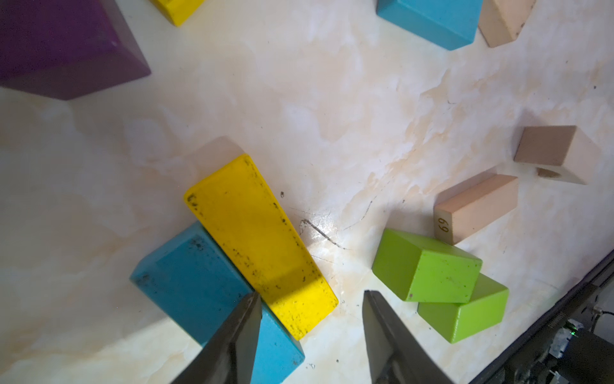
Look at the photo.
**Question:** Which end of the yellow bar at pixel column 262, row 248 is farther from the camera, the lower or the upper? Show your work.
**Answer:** Ends: upper column 211, row 174; lower column 317, row 327
Axis, lower to upper (right, down, forward): (-0.45, -0.80, -0.38)
Result: The lower end

